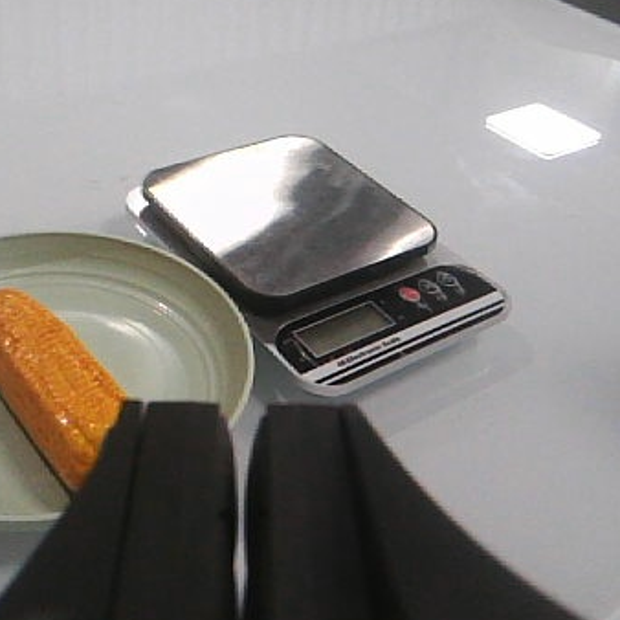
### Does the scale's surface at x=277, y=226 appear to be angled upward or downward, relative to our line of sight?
Up

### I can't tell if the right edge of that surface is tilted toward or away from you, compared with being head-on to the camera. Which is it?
Away

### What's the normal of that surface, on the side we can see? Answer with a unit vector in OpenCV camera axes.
[0.14, -0.77, -0.63]

